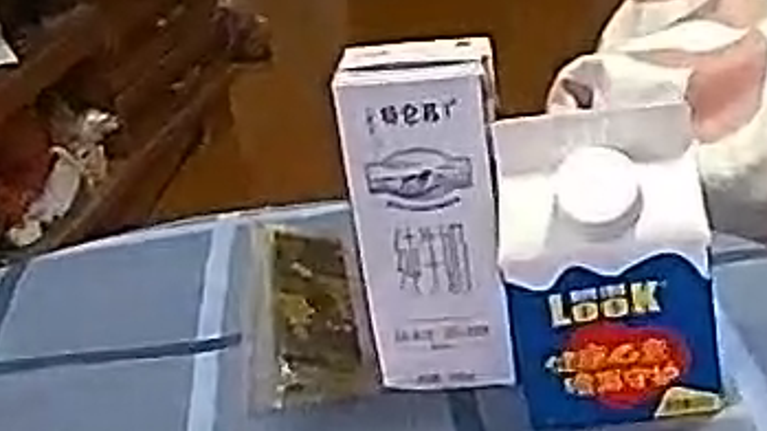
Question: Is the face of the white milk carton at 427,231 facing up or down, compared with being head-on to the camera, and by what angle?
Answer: 26 deg down

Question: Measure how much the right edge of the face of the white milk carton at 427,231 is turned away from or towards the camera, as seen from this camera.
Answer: 10 deg towards the camera

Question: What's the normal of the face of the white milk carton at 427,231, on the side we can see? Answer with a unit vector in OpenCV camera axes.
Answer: [-0.19, 0.42, -0.89]

